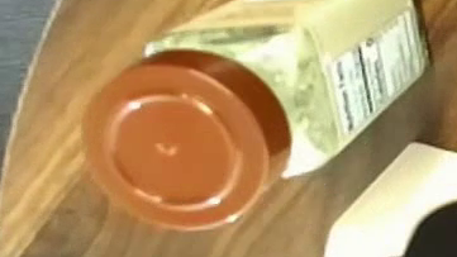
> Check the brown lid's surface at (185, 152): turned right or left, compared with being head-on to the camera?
left
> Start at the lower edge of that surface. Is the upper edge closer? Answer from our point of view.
yes
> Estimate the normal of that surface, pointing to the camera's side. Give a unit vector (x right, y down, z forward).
(-0.45, 0.38, -0.81)
